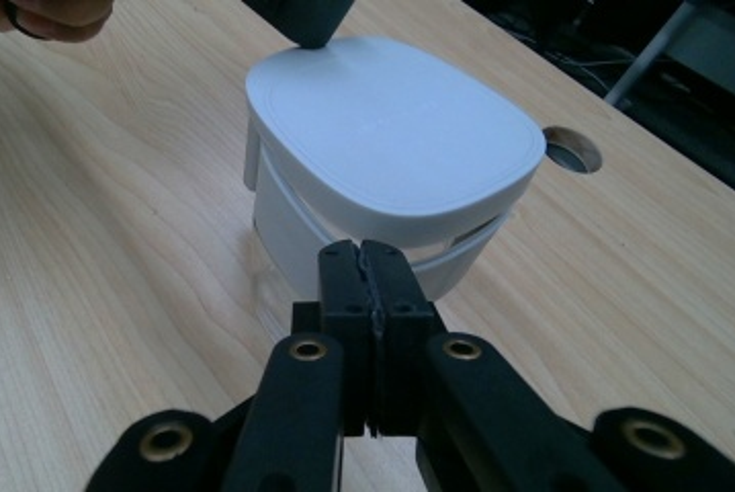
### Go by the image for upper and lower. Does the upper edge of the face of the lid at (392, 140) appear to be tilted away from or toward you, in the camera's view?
away

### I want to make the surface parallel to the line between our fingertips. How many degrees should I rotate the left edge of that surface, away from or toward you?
turn it away from me by 8°

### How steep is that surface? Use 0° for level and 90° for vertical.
1°

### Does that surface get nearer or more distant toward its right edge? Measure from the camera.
more distant

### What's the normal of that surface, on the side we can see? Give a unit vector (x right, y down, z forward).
[0.24, -0.54, -0.81]

